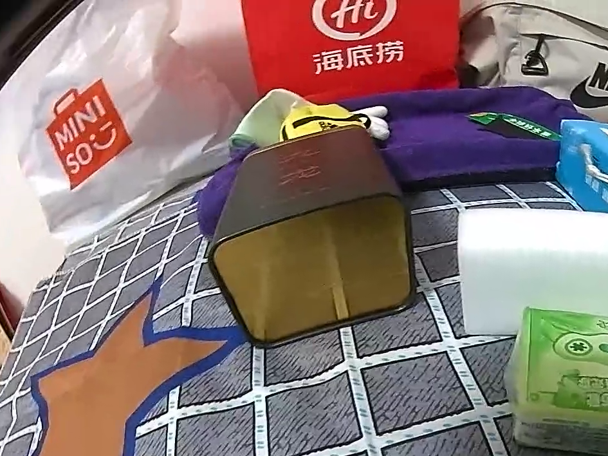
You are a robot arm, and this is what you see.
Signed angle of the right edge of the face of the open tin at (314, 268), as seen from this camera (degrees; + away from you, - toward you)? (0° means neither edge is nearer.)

5

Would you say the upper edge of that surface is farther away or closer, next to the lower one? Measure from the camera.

closer

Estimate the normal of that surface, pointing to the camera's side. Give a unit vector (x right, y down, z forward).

[0.03, 0.49, -0.87]

